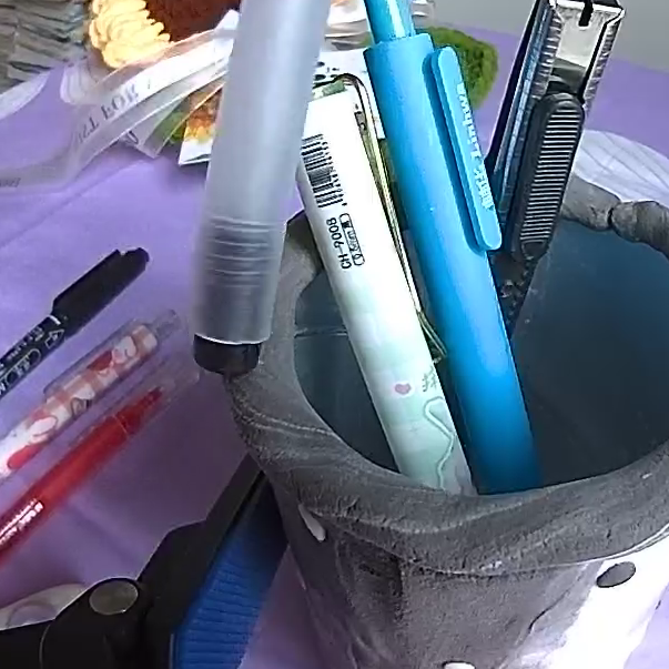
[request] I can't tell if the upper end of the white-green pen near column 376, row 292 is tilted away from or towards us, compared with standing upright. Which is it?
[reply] away
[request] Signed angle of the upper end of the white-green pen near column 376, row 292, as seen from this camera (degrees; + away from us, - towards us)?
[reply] -17
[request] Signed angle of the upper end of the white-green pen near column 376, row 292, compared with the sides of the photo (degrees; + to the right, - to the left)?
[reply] -16
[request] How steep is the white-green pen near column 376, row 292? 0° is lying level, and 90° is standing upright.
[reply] 63°
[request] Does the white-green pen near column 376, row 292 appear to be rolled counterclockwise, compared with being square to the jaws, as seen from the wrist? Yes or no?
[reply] yes
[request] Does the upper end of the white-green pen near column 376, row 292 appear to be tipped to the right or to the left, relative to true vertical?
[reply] left
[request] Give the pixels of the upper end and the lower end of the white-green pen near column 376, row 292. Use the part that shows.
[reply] column 319, row 82 and column 440, row 500
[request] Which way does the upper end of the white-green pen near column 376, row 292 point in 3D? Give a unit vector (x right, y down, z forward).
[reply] [-0.29, -0.91, -0.30]
